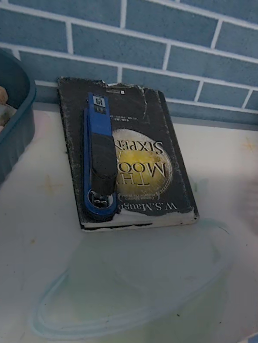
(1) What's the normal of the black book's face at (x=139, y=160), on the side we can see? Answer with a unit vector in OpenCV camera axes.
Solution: [0.12, -0.61, -0.78]
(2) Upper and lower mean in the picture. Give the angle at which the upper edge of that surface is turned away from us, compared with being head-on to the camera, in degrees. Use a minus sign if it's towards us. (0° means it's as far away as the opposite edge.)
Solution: 40
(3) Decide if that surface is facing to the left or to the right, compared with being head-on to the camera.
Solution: to the right
